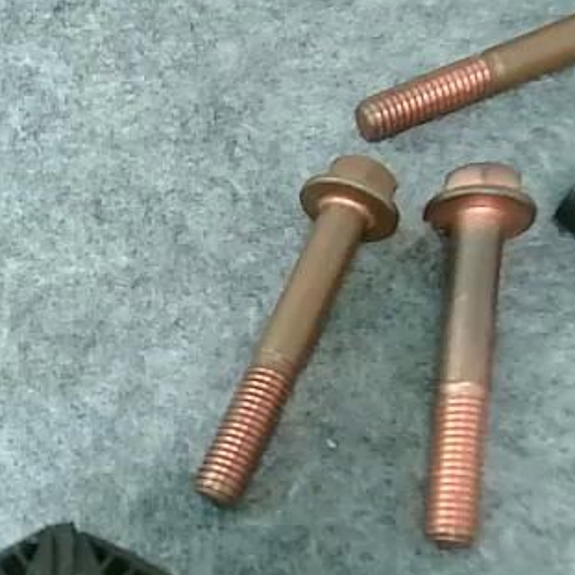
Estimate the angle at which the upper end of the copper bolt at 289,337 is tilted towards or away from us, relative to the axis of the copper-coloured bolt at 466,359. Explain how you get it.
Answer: Ends: upper 373,161; lower 212,500
Axis, lower to upper (right, down, forward): x=0.38, y=-0.82, z=0.43
Other ends: upper 486,163; lower 448,547
Other axis, lower to upper: x=0.13, y=-0.90, z=0.41
Result: 2° away from us
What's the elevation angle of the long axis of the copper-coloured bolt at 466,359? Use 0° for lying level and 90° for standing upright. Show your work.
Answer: Ends: lower 448,547; upper 486,163
Axis, upper to lower (right, down, forward): x=-0.13, y=0.90, z=-0.41
Up: x=0.07, y=-0.48, z=-0.88
Result: 5°
